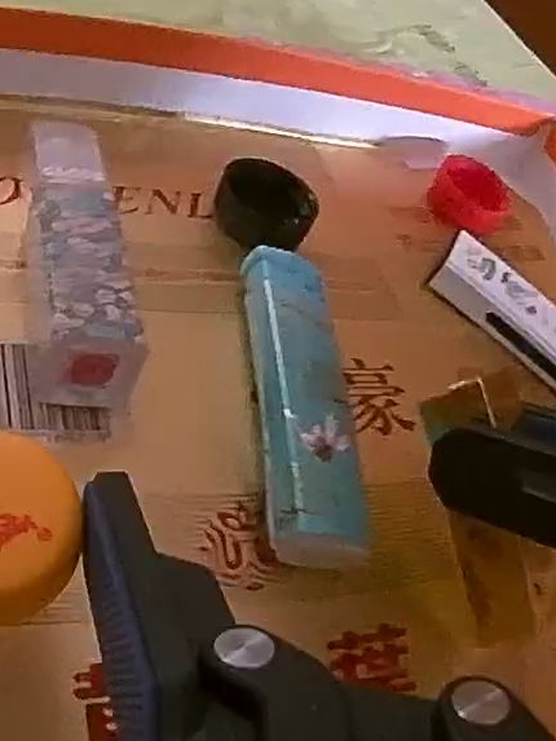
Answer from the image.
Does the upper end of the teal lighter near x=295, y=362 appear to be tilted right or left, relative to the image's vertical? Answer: Left.
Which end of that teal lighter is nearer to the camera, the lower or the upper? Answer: The lower end.
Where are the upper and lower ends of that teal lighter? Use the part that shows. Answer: x=254, y=154 and x=322, y=571
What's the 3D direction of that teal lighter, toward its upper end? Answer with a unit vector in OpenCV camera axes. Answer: x=-0.12, y=-0.77, z=0.63
